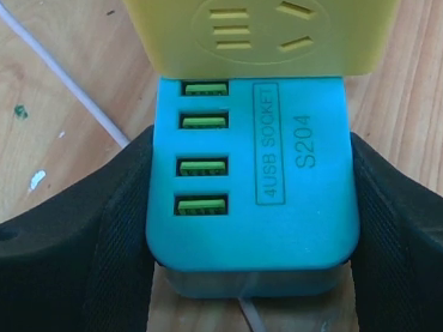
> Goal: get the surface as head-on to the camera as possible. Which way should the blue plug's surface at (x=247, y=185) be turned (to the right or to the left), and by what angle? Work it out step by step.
Normal (right, down, forward): (-0.07, -0.35, -0.93)
Result: Turn it right by 2 degrees
